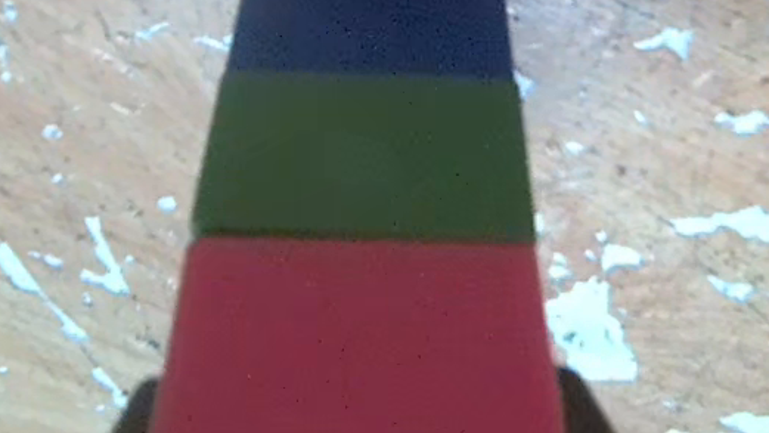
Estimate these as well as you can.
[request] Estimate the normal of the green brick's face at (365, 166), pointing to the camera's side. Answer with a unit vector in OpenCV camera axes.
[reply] (-0.01, -0.66, -0.75)
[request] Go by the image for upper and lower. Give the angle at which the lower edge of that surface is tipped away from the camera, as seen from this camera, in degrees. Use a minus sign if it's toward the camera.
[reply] -44
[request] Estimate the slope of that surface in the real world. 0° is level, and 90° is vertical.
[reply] 90 degrees
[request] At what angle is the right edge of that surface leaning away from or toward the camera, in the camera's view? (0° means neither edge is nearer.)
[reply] toward by 1 degree
